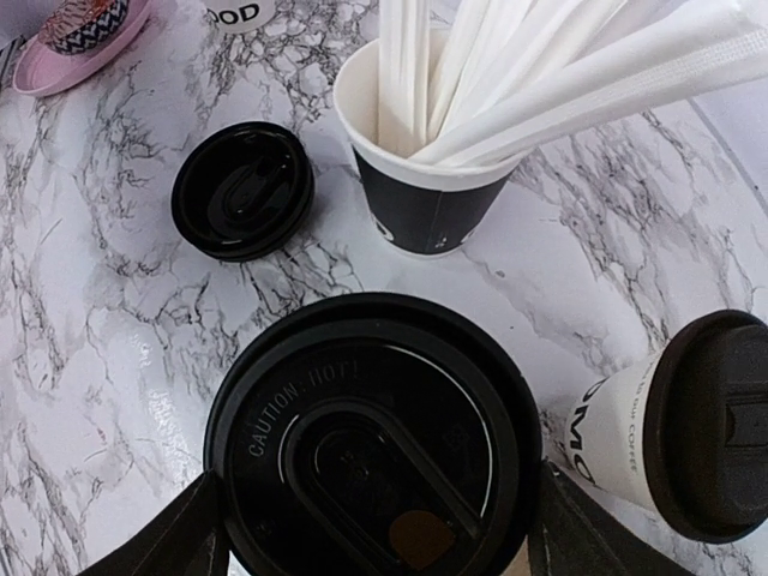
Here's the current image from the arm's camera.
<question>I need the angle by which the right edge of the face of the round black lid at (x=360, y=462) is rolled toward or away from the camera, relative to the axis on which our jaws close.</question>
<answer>toward by 4°</answer>
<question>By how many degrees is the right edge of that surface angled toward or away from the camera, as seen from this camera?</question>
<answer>toward by 6°</answer>
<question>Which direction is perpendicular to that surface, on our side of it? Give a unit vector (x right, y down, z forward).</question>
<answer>(-0.05, -0.32, -0.94)</answer>
